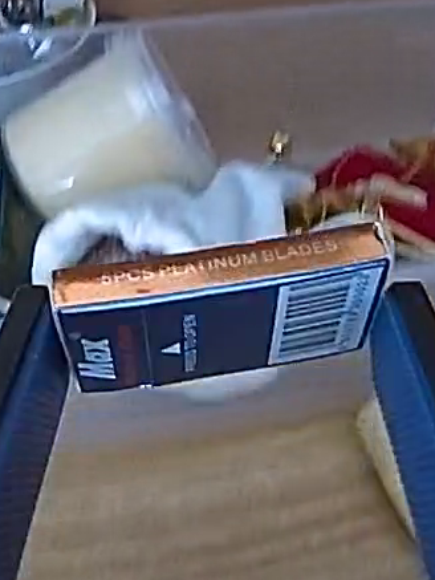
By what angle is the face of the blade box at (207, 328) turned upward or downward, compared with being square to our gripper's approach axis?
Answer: Down by 24 deg
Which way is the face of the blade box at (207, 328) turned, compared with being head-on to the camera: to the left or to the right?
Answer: Right
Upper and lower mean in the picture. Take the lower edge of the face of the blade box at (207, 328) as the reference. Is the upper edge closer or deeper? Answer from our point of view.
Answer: Closer
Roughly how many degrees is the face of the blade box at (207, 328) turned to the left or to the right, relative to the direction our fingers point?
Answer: Right by 9 deg
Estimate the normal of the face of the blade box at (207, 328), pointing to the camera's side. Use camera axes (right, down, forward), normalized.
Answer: (0.15, 0.78, -0.60)
